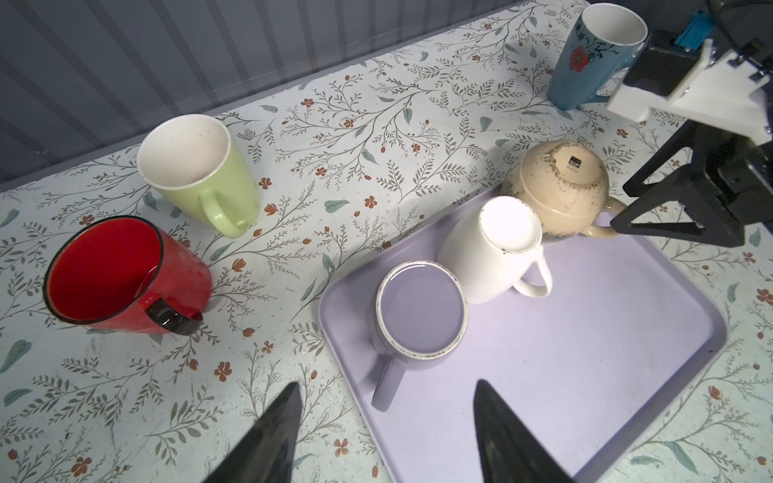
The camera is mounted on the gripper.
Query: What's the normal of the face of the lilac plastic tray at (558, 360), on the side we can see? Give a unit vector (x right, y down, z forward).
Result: x=0.02, y=-0.41, z=-0.91
